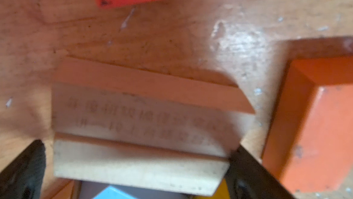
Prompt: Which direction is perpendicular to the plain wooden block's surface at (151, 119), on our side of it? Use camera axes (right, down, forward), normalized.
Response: [0.16, 0.64, -0.75]

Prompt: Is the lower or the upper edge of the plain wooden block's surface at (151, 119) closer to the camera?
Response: The upper edge.

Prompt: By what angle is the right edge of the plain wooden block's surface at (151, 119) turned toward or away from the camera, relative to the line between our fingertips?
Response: 0°.

